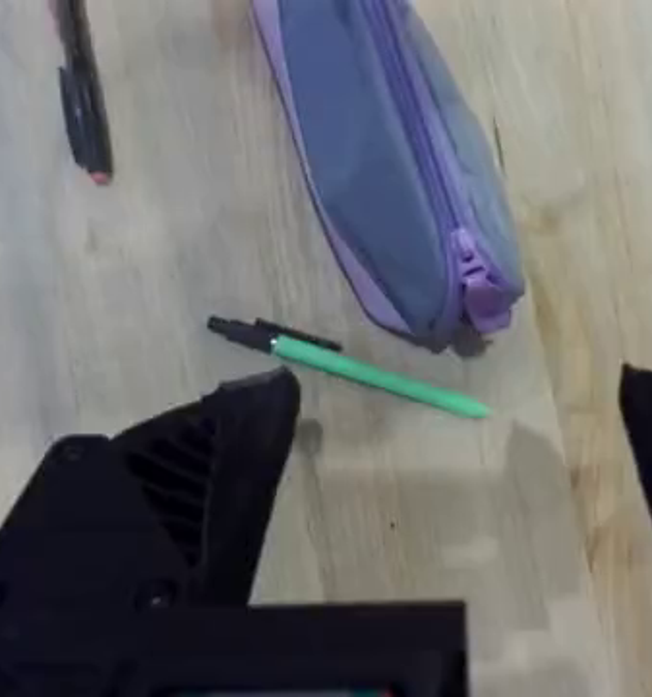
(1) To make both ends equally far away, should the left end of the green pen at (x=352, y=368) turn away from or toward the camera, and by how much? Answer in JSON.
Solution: {"turn": "away", "degrees": 3}
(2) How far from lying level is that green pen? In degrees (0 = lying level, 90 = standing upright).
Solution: 0 degrees.
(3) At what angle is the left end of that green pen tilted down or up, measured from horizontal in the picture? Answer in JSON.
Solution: {"direction": "up", "degrees": 19}
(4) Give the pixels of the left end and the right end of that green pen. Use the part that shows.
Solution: (x=209, y=319) and (x=488, y=415)
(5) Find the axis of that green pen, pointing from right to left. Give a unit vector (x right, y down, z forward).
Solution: x=-0.94, y=-0.33, z=-0.01
